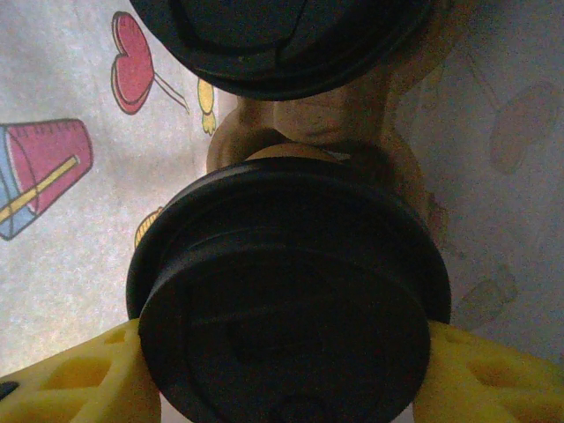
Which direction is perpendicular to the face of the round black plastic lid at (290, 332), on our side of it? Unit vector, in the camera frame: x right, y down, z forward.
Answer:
x=-0.05, y=0.40, z=-0.91
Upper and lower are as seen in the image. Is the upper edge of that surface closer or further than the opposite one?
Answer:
Closer
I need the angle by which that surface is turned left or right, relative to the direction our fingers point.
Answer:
Left by 2°
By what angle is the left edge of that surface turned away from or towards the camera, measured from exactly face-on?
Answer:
Away by 2°
